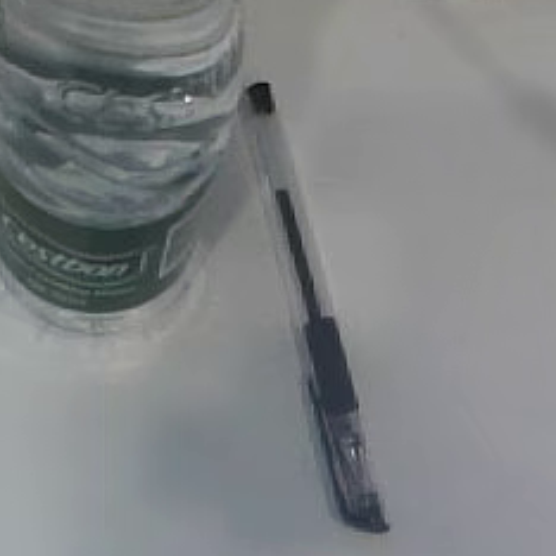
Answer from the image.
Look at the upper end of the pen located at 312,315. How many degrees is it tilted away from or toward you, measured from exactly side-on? away by 24°
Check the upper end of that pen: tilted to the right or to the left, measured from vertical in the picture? left
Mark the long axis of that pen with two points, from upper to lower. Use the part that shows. 253,84 and 368,535
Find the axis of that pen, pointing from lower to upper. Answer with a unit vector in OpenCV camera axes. [-0.22, -0.88, 0.42]
